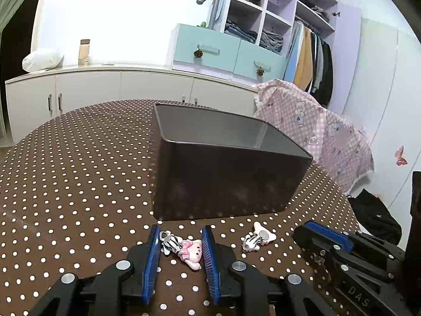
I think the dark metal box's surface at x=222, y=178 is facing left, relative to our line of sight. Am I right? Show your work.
Normal (right, down, forward): [0.32, 0.51, -0.80]
Result: No
